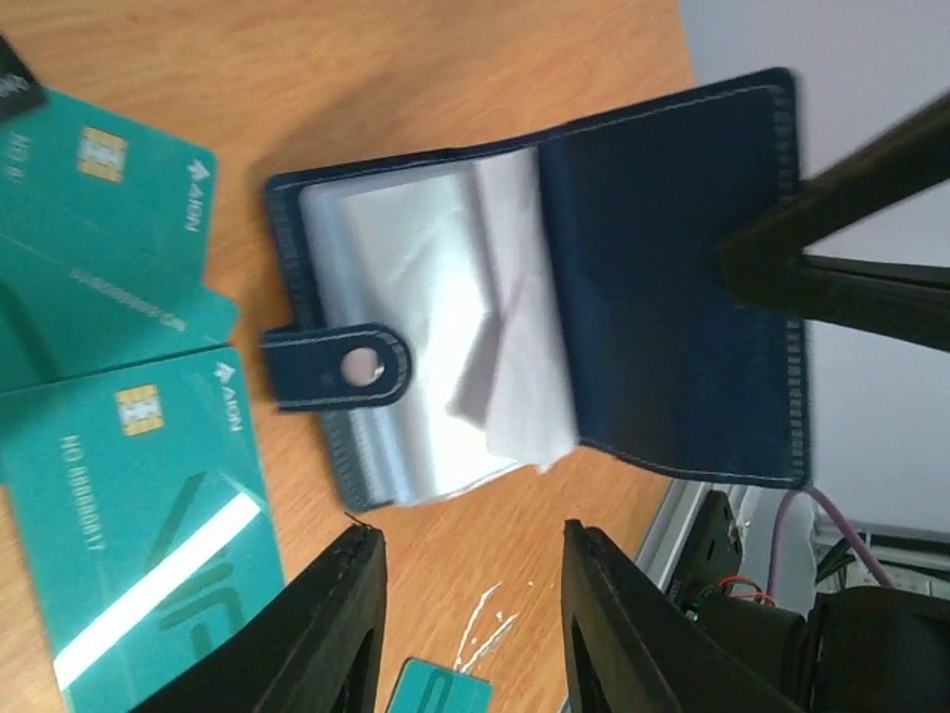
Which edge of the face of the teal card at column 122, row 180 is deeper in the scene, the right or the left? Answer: Right.
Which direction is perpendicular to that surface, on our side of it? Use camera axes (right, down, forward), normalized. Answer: x=0.75, y=-0.02, z=-0.66
